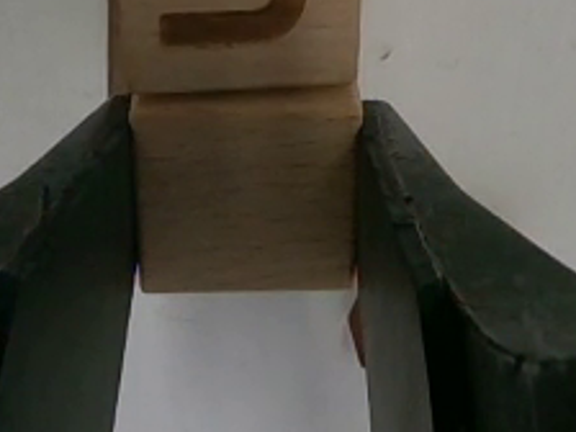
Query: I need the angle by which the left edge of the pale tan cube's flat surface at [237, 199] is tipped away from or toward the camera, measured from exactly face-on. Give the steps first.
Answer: Normal (right, down, forward): (0.09, 0.53, -0.84)
Result: toward by 3°
